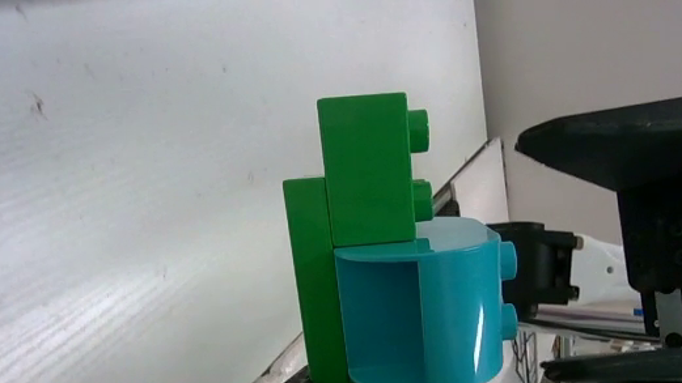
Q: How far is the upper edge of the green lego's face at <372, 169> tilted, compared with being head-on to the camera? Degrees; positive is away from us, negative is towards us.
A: 5
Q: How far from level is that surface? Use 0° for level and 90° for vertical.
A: 58°
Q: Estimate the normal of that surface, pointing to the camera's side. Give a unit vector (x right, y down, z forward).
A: x=-0.04, y=-0.04, z=-1.00
